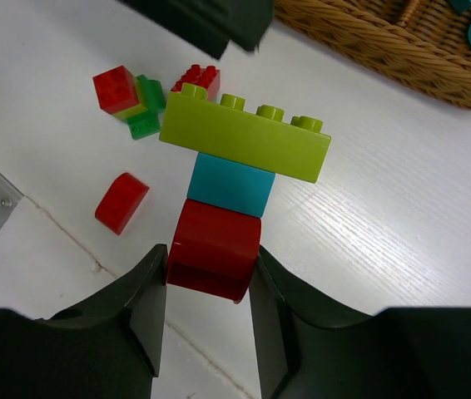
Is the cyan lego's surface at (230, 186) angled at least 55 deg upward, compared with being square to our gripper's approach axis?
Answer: no
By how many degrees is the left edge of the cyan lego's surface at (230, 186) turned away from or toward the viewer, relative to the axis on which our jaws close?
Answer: away by 4 deg
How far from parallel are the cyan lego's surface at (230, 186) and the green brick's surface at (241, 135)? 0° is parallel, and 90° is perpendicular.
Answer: 2 deg
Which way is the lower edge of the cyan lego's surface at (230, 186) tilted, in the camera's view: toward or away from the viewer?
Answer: away
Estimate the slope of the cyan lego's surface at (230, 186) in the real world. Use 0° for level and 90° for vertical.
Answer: 17 deg
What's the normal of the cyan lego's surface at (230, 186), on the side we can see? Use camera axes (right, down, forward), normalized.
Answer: x=0.00, y=0.25, z=-0.97
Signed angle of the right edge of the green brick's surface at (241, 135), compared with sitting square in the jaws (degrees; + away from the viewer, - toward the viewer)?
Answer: -5
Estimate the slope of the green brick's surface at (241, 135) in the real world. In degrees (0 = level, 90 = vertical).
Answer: 19 deg
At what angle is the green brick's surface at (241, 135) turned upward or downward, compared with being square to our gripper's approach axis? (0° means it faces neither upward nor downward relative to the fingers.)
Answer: up by 32 deg
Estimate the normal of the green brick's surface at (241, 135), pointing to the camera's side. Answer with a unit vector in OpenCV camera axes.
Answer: x=-0.01, y=0.28, z=-0.96
